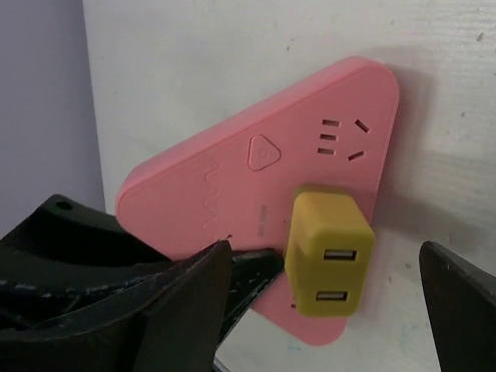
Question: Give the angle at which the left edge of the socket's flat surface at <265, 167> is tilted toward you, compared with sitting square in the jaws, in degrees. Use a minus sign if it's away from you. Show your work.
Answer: Normal (right, down, forward): x=-0.02, y=0.34, z=-0.94
Line between the fingertips: x=0.98, y=0.00, z=-0.20
Result: 10

